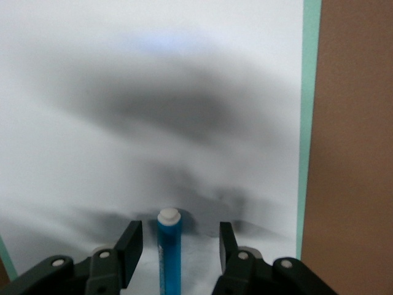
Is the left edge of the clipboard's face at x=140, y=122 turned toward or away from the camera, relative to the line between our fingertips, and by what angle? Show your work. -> Normal (right, down, forward): [0.02, 0.31, -0.95]
Line between the fingertips: [1.00, -0.01, 0.00]
Result: 1 degree toward
